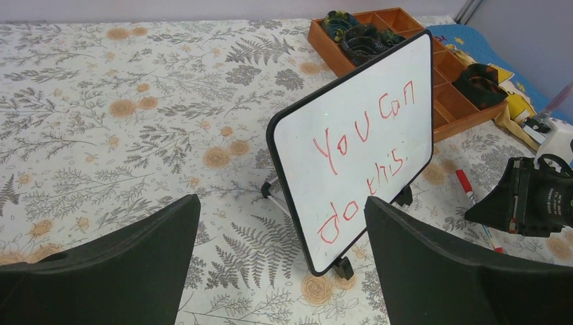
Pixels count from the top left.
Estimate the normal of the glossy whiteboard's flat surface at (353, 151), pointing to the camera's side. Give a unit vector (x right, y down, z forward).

(0.64, 0.22, -0.73)

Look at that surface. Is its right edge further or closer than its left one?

further

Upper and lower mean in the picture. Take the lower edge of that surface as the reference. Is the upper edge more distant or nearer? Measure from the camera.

nearer

